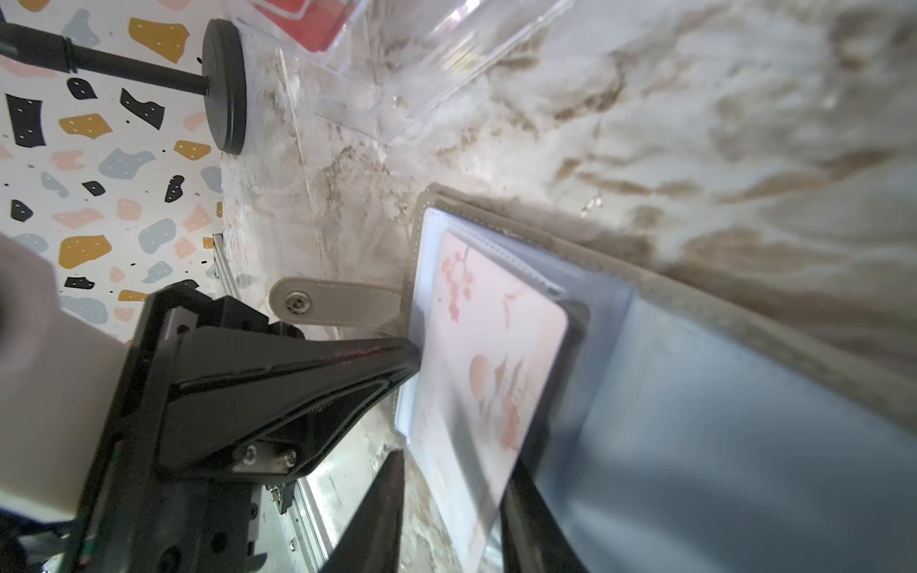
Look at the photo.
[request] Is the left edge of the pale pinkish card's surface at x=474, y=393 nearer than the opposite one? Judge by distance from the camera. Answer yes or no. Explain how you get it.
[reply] Normal (right, down, forward): [-0.84, 0.03, -0.55]
Result: No
